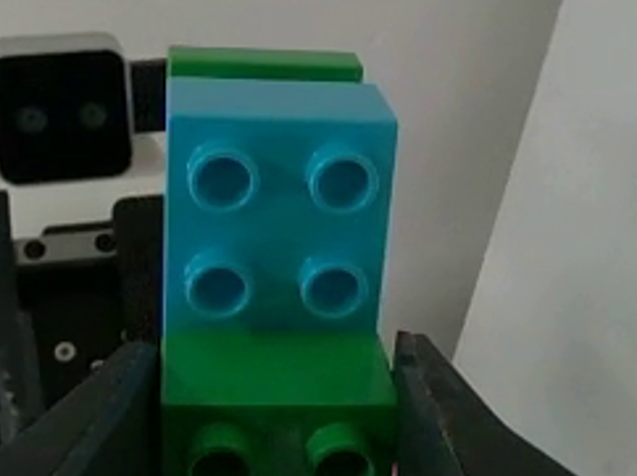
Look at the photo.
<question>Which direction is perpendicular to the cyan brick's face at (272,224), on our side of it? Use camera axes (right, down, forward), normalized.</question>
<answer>(0.05, 0.34, -0.94)</answer>
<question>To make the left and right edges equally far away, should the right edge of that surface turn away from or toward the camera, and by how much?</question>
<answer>0°</answer>
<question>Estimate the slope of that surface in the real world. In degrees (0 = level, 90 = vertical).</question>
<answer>87°</answer>
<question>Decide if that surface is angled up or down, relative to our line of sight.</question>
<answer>Down</answer>
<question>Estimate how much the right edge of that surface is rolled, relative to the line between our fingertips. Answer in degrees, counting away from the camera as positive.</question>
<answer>3</answer>
